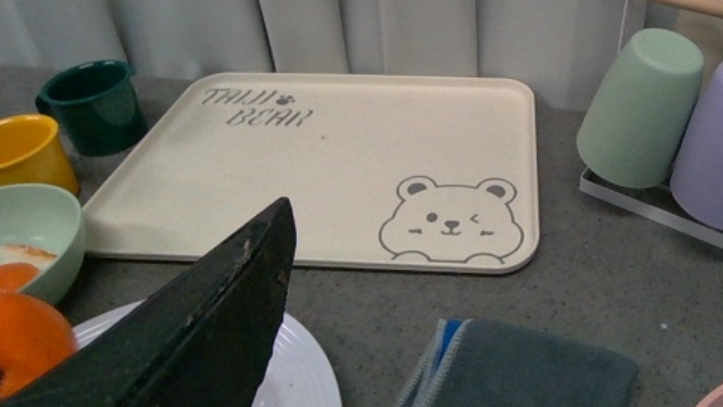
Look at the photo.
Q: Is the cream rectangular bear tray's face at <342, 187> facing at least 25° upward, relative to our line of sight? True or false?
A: True
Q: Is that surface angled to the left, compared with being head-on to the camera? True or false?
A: True
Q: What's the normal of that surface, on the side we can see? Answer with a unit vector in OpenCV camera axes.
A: x=-0.12, y=-0.73, z=-0.67
